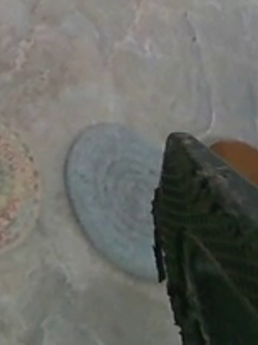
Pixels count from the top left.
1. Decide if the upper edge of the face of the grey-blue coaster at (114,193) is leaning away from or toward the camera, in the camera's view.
away from the camera
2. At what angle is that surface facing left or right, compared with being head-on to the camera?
right by 36°
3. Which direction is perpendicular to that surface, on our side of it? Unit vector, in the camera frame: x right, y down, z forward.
(0.54, -0.45, -0.71)
